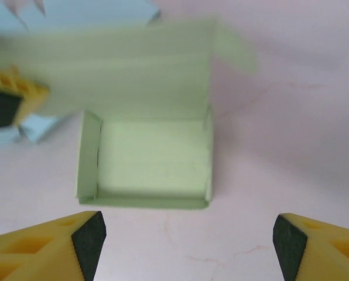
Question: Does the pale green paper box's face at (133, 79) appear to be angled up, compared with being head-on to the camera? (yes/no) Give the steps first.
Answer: Normal (right, down, forward): (0.00, 0.98, -0.20)
Result: No

